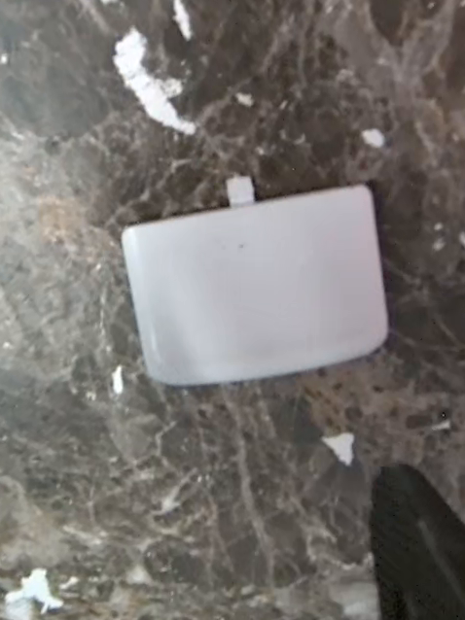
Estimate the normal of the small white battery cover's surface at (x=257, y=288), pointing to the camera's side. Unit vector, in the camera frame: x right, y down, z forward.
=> [0.04, 0.44, -0.90]
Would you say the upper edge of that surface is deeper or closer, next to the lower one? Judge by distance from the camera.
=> closer
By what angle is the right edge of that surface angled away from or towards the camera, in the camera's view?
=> away from the camera by 5 degrees
